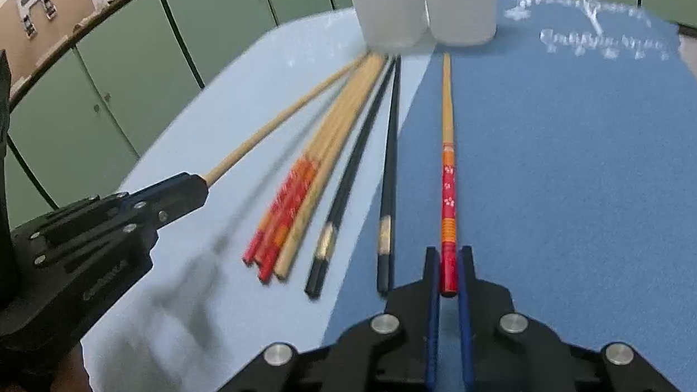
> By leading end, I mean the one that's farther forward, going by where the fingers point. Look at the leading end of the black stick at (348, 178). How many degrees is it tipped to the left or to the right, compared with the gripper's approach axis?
Right by 4 deg
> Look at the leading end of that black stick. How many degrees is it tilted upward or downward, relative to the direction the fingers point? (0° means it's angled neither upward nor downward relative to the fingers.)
Up by 30 deg
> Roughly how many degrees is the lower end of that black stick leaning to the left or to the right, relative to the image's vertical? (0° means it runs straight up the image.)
Left by 19 deg
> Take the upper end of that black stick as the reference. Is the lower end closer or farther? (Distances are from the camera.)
Closer
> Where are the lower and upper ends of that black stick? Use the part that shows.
(310, 297) and (393, 61)
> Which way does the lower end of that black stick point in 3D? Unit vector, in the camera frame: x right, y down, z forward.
[-0.25, 0.75, -0.62]
